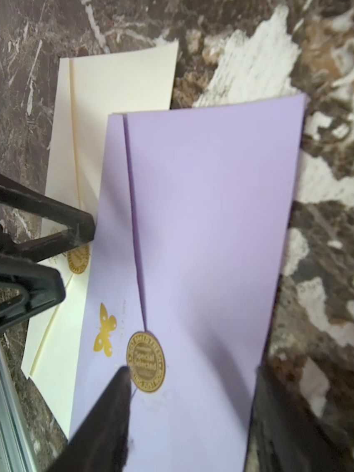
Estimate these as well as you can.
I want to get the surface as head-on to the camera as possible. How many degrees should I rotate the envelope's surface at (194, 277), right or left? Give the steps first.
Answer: Normal (right, down, forward): (-0.65, 0.00, -0.76)
Result: Turn it 37 degrees right
